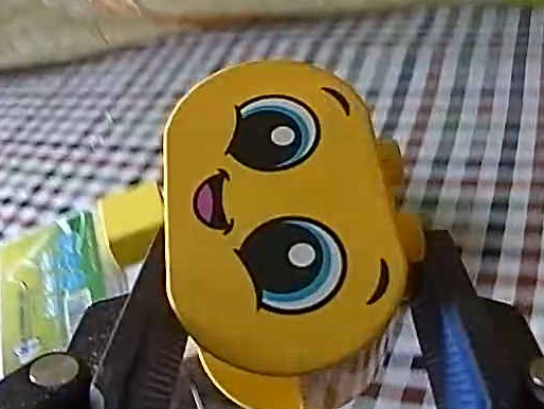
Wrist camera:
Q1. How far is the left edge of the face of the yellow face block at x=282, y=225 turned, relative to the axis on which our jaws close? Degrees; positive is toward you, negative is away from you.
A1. -2

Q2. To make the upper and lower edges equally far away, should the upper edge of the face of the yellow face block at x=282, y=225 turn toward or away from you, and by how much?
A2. turn it toward me by 29°

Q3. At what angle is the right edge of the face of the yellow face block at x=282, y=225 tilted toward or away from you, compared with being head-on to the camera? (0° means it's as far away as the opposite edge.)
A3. toward by 3°

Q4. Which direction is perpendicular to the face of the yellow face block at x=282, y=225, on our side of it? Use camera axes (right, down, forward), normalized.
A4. [-0.06, -0.51, -0.86]

